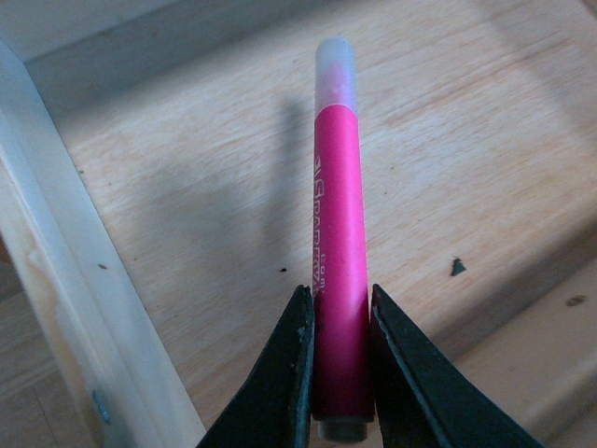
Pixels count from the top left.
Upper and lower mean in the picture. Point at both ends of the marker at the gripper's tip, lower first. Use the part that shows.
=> column 343, row 442 and column 334, row 36
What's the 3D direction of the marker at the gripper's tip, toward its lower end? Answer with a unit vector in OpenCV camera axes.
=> (-0.04, 0.86, -0.51)
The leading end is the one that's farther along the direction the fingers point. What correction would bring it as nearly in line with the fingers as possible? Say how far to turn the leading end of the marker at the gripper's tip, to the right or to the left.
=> Turn it 2 degrees left
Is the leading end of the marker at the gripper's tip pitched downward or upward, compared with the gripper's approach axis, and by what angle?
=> 30 degrees up
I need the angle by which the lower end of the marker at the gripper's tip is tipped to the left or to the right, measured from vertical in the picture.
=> 1 degree right
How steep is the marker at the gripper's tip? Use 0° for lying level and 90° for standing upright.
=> 15 degrees
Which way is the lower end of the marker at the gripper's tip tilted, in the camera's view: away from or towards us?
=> Towards
